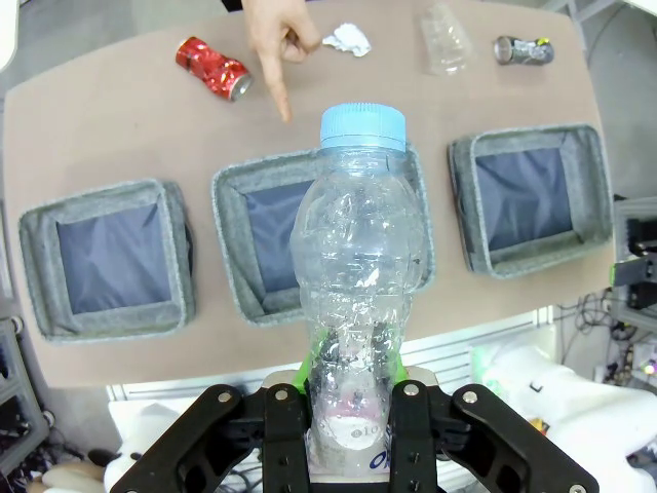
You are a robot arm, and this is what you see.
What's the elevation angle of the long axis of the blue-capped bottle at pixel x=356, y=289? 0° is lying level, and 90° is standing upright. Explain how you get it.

Ends: lower x=342, y=474; upper x=366, y=103
Axis, upper to lower (right, down, forward): x=-0.06, y=1.00, z=-0.07
Up: x=0.08, y=0.08, z=-0.99
Result: 8°

